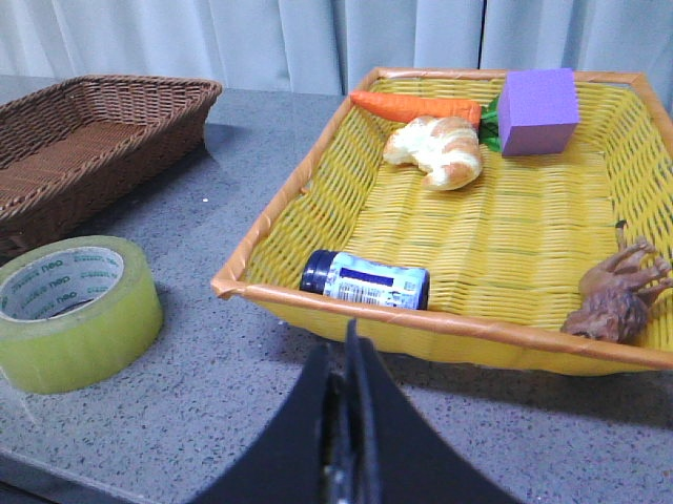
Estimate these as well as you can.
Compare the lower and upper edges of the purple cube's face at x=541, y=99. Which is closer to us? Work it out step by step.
Normal (right, down, forward): [-0.17, -0.26, -0.95]
Result: lower
